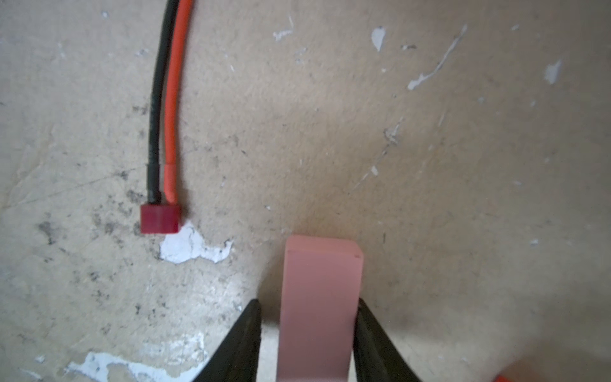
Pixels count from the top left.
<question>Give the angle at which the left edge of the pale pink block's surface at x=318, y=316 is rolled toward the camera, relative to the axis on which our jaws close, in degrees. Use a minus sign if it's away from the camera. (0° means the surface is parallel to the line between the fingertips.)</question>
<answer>1</answer>
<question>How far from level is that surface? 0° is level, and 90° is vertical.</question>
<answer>2 deg</answer>
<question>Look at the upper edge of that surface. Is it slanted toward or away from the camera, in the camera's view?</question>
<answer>toward the camera</answer>
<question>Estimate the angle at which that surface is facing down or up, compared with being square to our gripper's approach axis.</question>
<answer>20 deg up</answer>
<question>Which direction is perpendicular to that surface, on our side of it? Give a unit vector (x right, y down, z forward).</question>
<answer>x=0.02, y=0.11, z=-0.99</answer>
